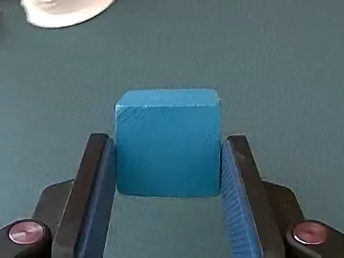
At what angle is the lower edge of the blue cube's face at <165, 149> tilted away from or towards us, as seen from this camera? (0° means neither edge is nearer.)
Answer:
Away from us by 16°
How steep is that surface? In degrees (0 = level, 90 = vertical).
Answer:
48°
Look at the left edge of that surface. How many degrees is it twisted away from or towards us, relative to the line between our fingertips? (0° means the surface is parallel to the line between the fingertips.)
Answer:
Away from us by 7°
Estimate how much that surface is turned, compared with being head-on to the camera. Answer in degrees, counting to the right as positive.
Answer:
-7
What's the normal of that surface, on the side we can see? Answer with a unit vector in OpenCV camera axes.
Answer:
(-0.10, 0.24, -0.97)
